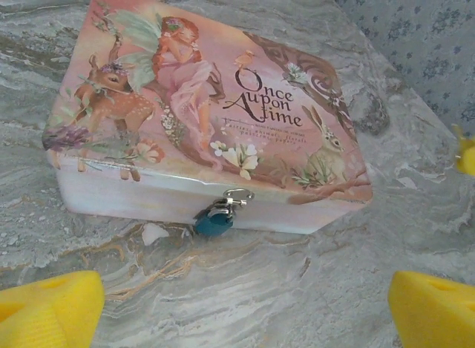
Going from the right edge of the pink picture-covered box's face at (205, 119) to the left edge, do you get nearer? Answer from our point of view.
yes
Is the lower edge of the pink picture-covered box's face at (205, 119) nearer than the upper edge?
yes
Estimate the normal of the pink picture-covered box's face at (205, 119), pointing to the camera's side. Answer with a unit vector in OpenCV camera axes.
[0.38, -0.48, -0.79]
